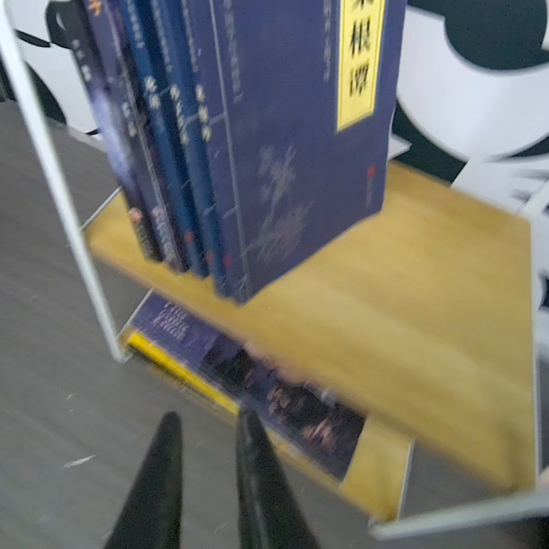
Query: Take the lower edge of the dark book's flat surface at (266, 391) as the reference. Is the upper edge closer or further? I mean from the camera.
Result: Further
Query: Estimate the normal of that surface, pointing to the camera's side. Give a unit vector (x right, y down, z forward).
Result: x=0.17, y=-0.45, z=-0.87
